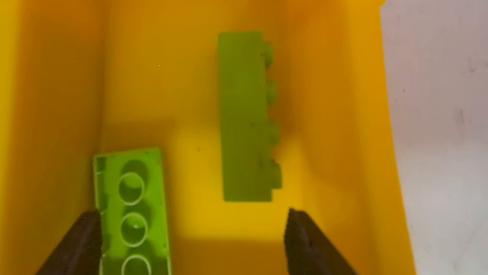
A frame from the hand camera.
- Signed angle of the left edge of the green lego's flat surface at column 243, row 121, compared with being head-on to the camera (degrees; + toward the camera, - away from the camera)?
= 4
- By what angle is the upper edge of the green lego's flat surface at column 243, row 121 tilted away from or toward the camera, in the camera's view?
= toward by 2°
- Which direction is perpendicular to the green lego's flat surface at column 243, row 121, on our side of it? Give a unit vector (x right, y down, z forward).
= [0.07, 0.08, -0.99]
